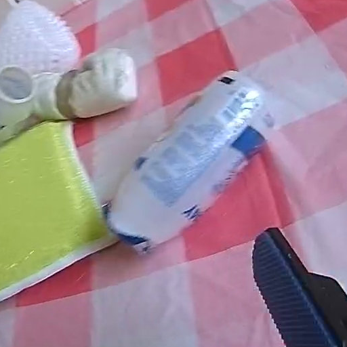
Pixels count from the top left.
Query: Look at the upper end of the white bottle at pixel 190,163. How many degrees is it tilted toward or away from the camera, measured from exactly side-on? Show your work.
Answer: Ends: upper 255,83; lower 123,241
Axis, lower to upper (right, down, forward): x=0.65, y=-0.76, z=0.09
Result: Away from the camera by 8 degrees.
